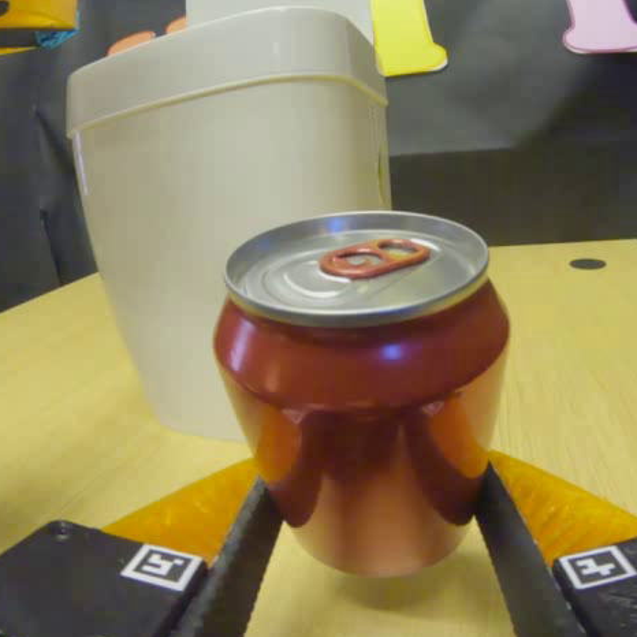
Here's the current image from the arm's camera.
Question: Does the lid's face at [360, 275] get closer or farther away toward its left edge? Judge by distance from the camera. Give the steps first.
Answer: Normal (right, down, forward): x=-0.13, y=-0.82, z=-0.56
Result: farther away

